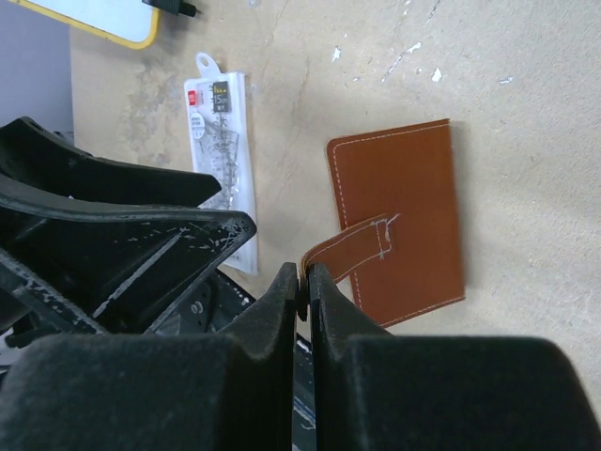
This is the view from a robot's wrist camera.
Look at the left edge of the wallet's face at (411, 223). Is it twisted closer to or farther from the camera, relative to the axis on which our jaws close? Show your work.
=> Normal (right, down, forward): (0.38, 0.11, -0.92)
Line between the fingertips: (1.00, -0.01, -0.02)
Result: closer to the camera
